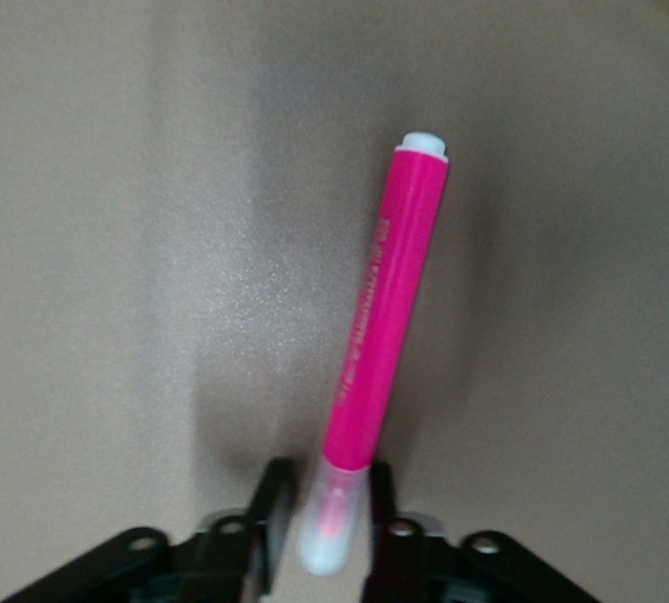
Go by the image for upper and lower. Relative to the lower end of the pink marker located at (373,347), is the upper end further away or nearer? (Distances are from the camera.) nearer
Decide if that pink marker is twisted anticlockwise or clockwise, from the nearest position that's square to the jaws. clockwise
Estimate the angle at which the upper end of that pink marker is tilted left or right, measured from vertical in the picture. right by 15 degrees
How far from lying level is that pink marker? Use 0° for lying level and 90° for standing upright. 1 degree
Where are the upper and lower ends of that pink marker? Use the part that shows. (429,134) and (313,573)
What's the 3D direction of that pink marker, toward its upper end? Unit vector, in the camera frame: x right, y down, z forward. (0.24, -0.96, -0.17)
